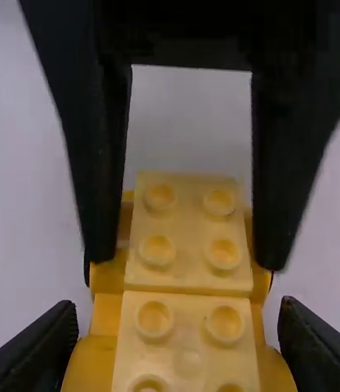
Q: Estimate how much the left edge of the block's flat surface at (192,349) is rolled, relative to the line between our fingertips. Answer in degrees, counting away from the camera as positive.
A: -2
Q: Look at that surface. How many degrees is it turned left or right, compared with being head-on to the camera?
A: 4° right
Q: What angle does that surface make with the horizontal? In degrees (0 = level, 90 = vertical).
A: 5°
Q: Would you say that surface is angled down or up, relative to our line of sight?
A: up
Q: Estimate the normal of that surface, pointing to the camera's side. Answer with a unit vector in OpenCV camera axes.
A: x=0.01, y=-0.58, z=-0.81
